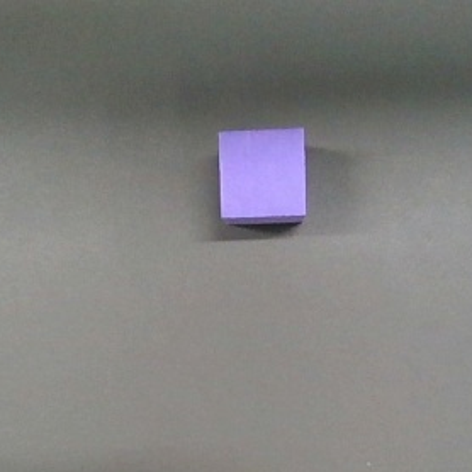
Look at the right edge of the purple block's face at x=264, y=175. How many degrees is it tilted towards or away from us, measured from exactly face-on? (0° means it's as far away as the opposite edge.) 4° towards us
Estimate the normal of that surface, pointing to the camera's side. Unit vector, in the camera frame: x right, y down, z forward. [-0.12, -0.04, -0.99]
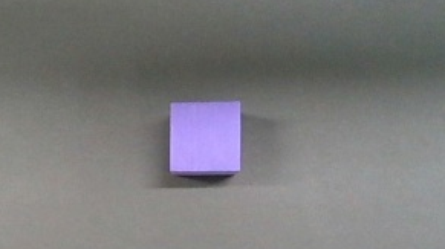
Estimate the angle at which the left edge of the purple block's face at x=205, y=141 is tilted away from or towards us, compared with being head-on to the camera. 2° away from us
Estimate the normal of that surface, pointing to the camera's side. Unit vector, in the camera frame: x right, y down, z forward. [0.00, -0.12, -0.99]
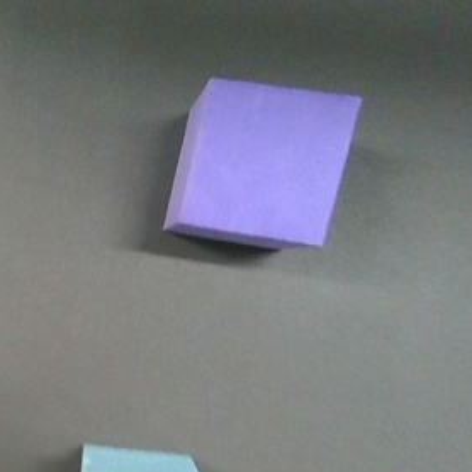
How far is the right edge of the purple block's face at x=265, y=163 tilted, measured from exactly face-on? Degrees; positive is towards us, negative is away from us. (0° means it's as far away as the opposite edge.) -11
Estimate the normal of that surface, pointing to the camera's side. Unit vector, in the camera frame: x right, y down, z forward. [0.16, -0.05, -0.99]
